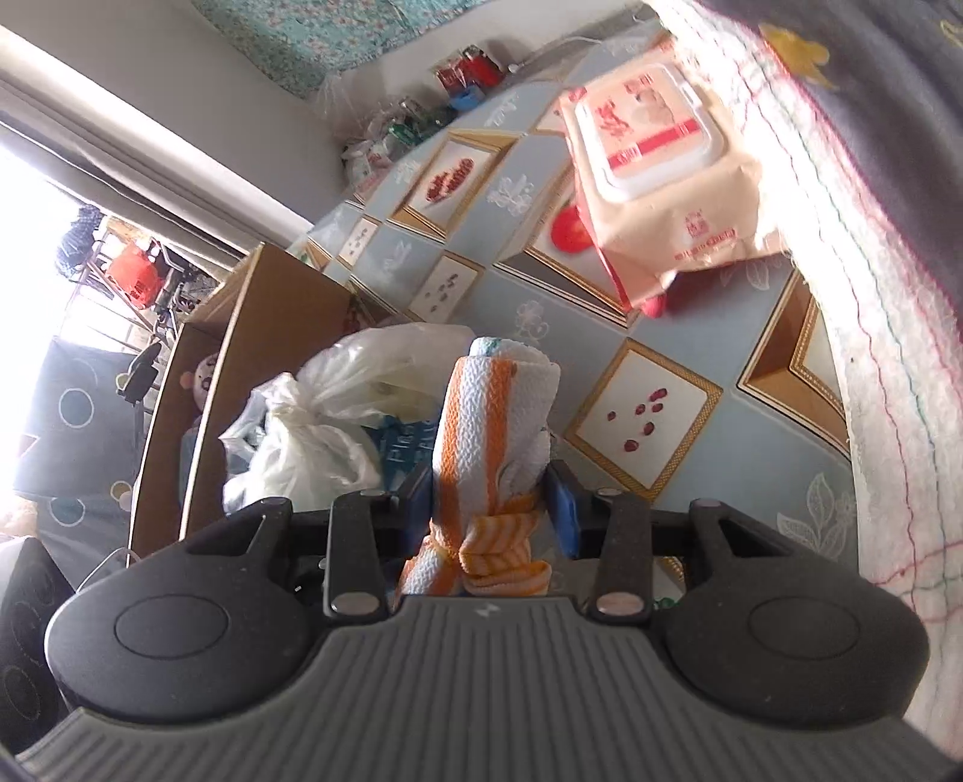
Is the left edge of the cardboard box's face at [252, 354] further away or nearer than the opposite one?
nearer

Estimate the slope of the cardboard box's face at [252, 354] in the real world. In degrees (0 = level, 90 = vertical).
88°

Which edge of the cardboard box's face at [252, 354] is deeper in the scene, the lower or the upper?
the upper edge

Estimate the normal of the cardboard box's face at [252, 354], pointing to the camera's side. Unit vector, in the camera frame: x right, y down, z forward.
(0.79, -0.18, -0.59)

